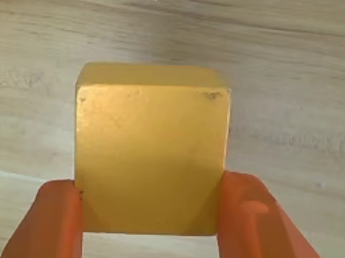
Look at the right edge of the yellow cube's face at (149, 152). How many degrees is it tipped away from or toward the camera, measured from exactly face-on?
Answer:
away by 1°
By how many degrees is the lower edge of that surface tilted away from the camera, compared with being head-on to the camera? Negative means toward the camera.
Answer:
18
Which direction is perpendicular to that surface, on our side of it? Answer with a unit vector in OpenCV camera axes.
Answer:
[0.06, 0.27, -0.96]
